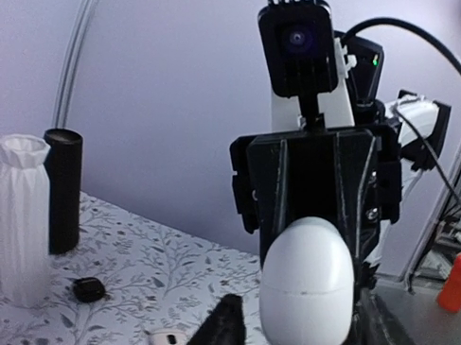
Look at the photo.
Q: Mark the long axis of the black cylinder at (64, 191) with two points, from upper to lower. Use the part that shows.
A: (68, 129) and (65, 253)
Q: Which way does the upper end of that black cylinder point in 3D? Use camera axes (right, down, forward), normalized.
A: (0.21, -0.93, -0.29)
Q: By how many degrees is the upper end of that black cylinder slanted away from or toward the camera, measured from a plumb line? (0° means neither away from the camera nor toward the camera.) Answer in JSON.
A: {"direction": "away", "degrees": 2}
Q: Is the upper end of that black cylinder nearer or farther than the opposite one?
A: Nearer.
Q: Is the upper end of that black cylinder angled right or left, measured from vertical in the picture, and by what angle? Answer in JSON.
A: {"direction": "right", "degrees": 1}
